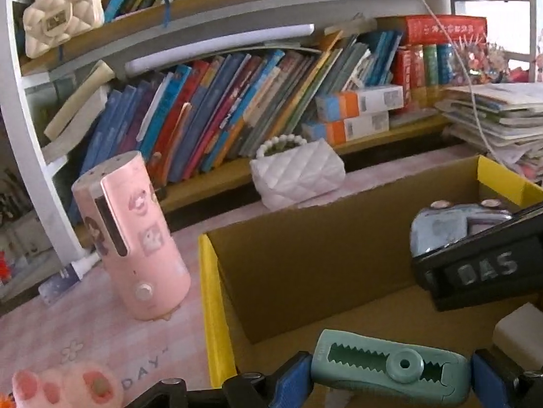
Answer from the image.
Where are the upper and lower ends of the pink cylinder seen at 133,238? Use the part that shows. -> 106,160 and 168,314
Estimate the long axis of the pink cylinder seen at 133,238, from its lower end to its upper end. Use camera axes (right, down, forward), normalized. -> x=-0.20, y=-0.89, z=-0.40
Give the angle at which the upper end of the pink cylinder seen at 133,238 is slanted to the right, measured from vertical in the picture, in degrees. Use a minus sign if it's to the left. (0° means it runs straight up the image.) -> -22
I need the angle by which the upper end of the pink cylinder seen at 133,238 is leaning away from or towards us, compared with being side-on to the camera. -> 22° towards
